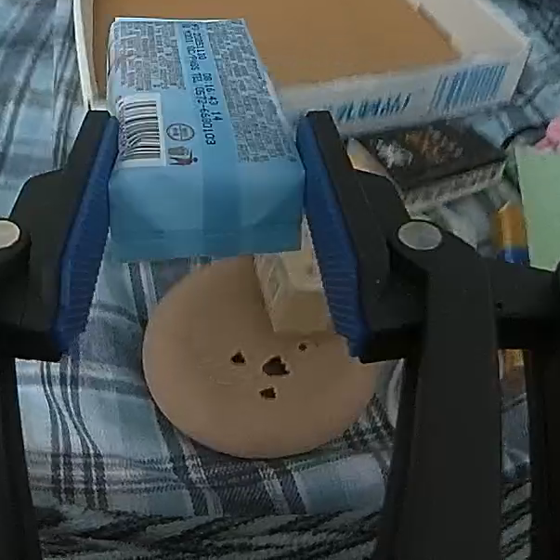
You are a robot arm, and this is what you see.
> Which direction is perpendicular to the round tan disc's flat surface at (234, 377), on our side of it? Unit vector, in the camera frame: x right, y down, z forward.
x=0.13, y=-0.50, z=-0.85
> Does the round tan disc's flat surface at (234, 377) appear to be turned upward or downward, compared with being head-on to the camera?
Upward.
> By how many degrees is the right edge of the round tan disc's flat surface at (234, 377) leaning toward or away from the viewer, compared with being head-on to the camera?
Away from the viewer by 5°.
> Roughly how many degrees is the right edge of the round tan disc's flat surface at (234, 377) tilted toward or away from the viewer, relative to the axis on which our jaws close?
Away from the viewer by 2°.
